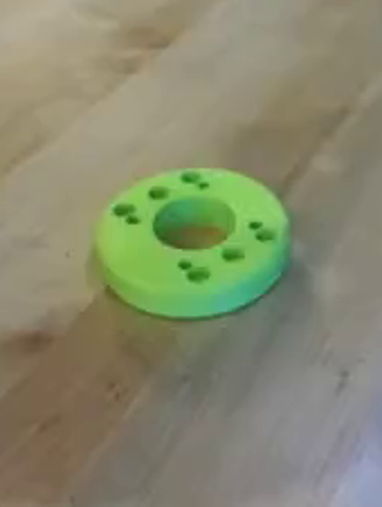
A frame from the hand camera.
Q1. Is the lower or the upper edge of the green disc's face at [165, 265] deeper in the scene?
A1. upper

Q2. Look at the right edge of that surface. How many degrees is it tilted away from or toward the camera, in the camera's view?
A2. 7 degrees toward

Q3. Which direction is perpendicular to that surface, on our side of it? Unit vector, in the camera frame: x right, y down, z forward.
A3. (-0.06, -0.71, -0.70)

